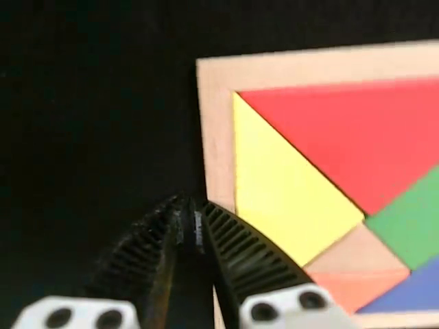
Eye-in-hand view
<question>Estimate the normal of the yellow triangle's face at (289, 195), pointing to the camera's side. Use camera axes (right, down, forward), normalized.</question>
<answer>(0.07, 0.36, -0.93)</answer>
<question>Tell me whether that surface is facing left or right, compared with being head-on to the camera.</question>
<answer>Right</answer>
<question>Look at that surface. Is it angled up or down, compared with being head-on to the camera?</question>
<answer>Down</answer>
